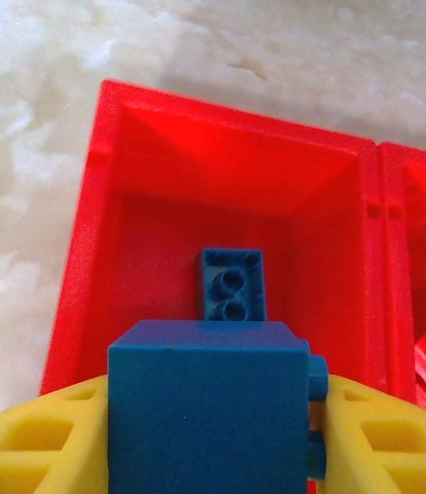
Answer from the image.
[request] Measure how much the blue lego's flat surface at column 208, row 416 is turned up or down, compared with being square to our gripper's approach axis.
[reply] up by 26°
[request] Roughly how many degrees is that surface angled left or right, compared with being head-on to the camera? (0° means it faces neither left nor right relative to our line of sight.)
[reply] 0°
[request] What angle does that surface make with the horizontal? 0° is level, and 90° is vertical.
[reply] 20°
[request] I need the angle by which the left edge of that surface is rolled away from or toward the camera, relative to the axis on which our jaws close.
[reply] toward by 1°
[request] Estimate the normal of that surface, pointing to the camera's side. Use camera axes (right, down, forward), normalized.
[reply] (0.02, 0.00, -1.00)
